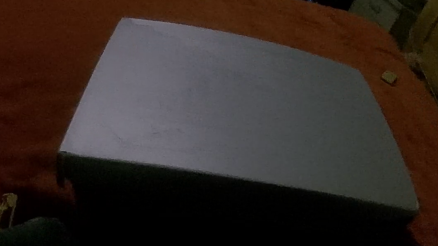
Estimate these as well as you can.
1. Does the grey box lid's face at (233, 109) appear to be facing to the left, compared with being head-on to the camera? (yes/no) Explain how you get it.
Normal (right, down, forward): (0.22, -0.71, -0.67)
Result: no
